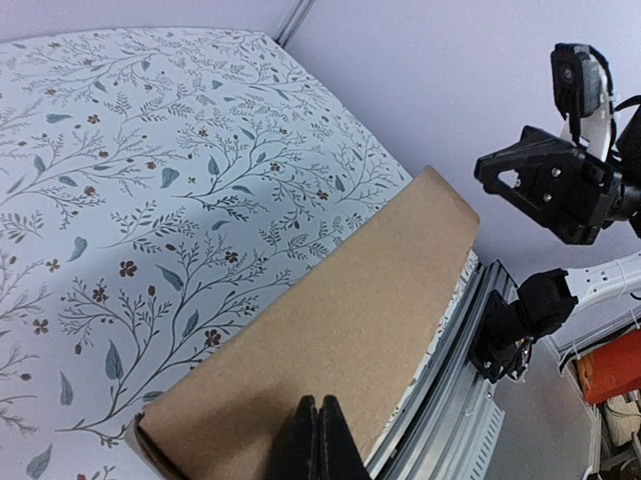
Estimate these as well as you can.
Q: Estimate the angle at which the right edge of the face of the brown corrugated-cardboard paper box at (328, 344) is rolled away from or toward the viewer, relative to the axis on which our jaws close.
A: Away by 27°
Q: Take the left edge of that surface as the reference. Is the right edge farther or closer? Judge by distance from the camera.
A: Farther
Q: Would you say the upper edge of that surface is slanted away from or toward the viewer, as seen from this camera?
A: Away
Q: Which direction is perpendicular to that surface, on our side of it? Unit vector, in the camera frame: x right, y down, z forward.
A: (0.46, -0.60, -0.66)
